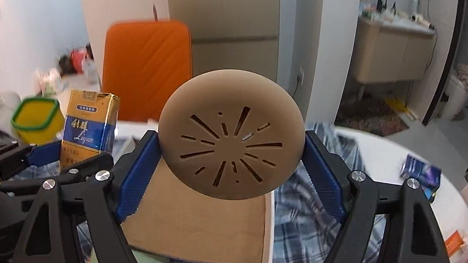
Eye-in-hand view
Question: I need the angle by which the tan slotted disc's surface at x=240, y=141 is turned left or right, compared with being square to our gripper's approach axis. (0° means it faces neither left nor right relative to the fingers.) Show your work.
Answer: Normal (right, down, forward): x=-0.06, y=0.44, z=-0.89
Fingers: x=-0.02, y=-0.50, z=0.87
Result: left by 4°

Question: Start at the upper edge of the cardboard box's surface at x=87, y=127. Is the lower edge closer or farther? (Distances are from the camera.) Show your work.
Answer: Normal (right, down, forward): x=0.03, y=-0.16, z=-0.99
Result: closer

